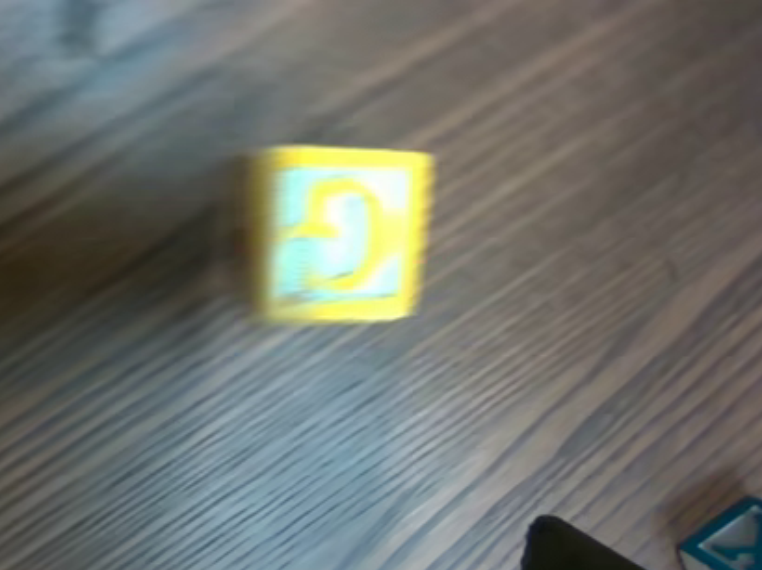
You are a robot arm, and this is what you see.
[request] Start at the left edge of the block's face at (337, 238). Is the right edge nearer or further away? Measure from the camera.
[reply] further away
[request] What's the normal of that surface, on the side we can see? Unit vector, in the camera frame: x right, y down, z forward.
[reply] [0.43, 0.18, -0.88]
